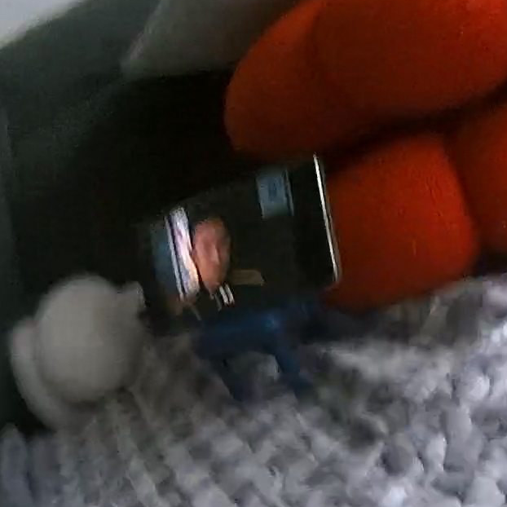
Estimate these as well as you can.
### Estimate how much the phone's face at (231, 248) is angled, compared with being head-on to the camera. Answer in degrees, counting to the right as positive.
-40

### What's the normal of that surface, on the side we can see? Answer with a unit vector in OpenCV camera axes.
x=-0.61, y=0.04, z=-0.79

